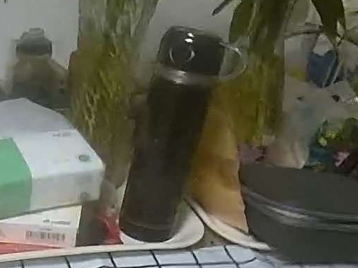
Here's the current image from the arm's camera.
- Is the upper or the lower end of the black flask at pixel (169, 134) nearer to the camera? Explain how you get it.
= Ends: upper (196, 29); lower (143, 241)
Axis, lower to upper (right, down, forward): [0.23, -0.92, -0.31]
Result: The upper end
